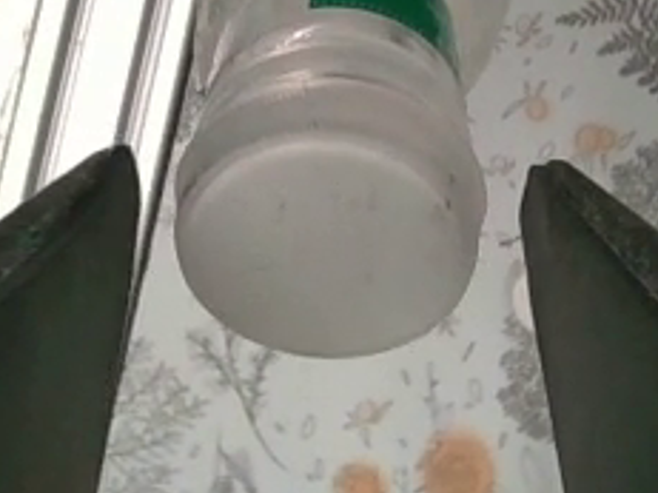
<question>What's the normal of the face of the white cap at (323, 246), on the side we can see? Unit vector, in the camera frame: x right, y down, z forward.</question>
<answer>[-0.01, 0.58, -0.81]</answer>
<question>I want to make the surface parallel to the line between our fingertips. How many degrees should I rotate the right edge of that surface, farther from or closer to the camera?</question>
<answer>0 degrees</answer>
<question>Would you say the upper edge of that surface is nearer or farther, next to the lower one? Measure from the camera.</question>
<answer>Nearer</answer>
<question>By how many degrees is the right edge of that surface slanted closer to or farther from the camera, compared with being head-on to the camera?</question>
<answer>1 degree closer</answer>
